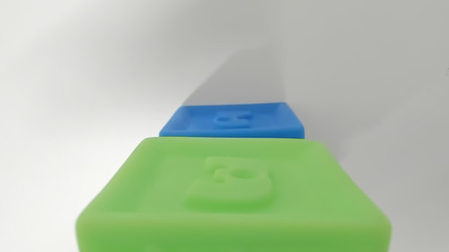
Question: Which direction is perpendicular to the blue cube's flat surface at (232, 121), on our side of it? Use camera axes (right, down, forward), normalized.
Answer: x=-0.04, y=-0.96, z=-0.27

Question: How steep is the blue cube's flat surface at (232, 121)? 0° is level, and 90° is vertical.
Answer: 87°.

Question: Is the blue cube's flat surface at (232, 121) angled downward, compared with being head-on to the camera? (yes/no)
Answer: No.

